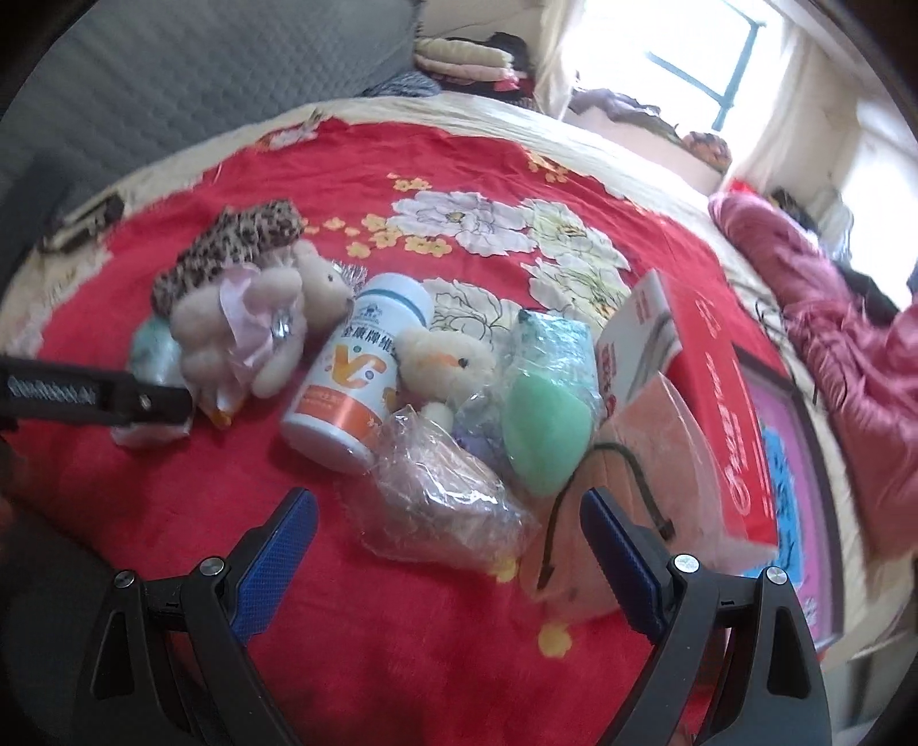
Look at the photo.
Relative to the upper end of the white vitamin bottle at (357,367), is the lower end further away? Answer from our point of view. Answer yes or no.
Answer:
No
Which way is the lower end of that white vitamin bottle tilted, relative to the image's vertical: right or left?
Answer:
Left
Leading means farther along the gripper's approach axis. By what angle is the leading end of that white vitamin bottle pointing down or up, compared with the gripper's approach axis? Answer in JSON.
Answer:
{"direction": "up", "degrees": 42}
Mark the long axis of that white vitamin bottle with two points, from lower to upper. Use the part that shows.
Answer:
(318,464) and (402,273)
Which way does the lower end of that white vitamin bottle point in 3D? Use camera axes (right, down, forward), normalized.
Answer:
[-0.19, 0.79, -0.58]
